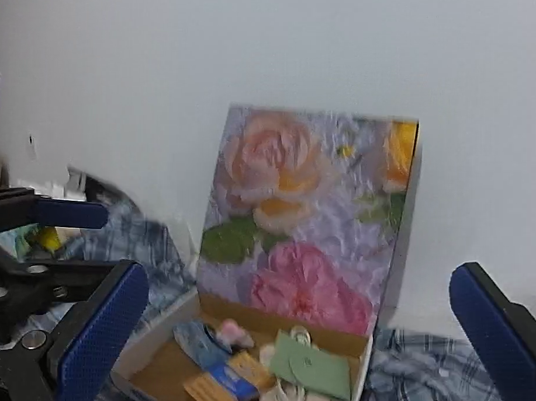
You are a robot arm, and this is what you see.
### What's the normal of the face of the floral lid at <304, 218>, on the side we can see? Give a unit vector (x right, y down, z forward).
(-0.51, -0.10, -0.85)

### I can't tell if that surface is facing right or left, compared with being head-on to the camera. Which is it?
Left

